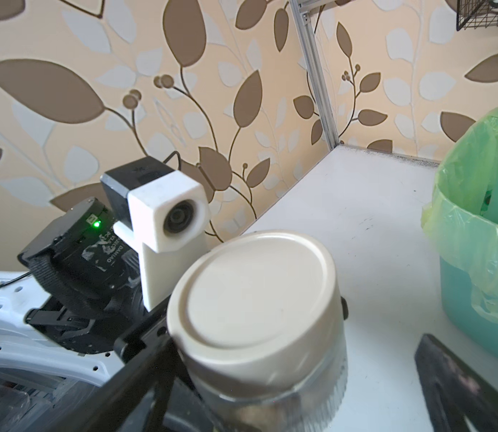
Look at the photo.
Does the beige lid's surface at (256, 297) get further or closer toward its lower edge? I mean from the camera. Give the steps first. Normal (right, down, forward): x=-0.28, y=-0.81, z=-0.52
Result: closer
